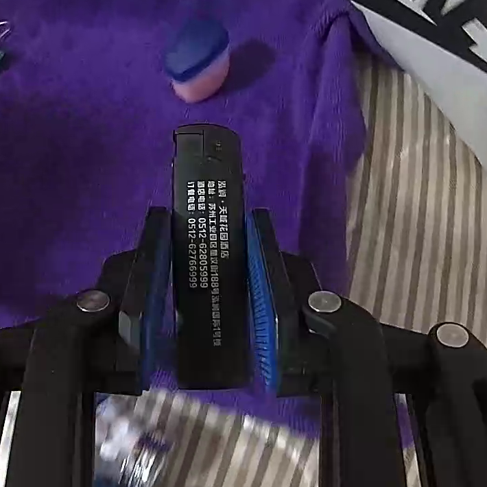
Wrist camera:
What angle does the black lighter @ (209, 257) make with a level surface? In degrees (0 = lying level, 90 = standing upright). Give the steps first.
Ends: upper (207, 123); lower (212, 389)
Axis, lower to upper (right, down, forward): x=-0.04, y=-0.98, z=0.18
Up: x=-0.05, y=-0.23, z=-0.97
Result: 3°.
